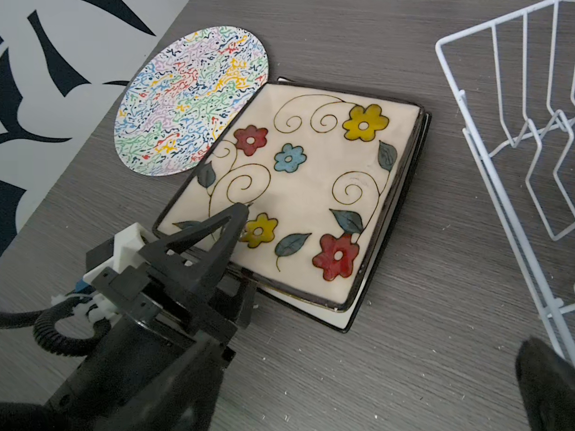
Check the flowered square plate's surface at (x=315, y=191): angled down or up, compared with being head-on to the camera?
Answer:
Up.
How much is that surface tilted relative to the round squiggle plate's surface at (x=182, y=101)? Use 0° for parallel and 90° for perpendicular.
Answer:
2 degrees.
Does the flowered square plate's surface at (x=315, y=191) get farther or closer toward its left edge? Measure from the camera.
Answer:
Farther.
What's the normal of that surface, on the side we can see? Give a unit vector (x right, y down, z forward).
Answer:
[-0.44, -0.35, -0.83]
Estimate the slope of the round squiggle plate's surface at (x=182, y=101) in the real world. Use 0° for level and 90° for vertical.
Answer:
1 degree.
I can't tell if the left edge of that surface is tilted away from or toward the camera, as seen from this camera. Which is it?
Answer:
Away.
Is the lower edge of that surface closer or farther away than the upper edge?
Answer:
Closer.
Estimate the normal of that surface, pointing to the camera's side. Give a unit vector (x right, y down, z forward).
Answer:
[-0.43, -0.32, -0.84]
